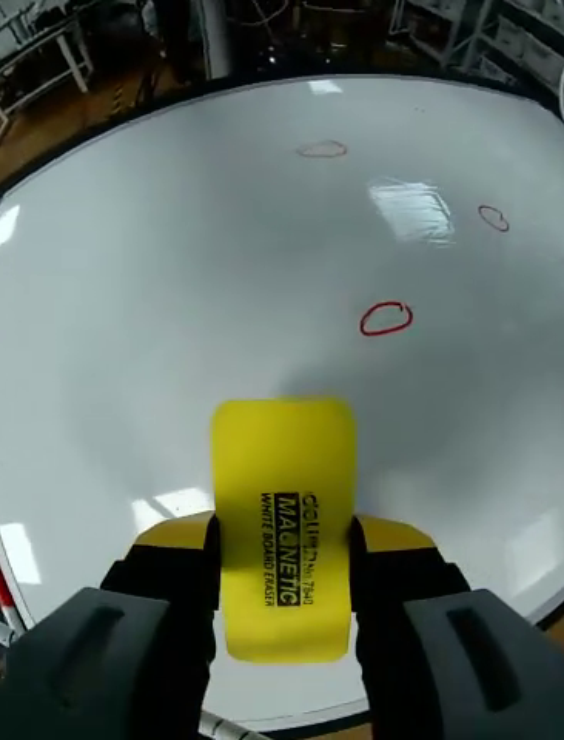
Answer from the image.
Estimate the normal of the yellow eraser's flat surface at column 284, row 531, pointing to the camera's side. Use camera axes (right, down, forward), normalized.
(-0.02, -0.14, -0.99)
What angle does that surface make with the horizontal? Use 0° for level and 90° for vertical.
5 deg
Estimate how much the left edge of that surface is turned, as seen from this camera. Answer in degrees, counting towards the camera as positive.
-1
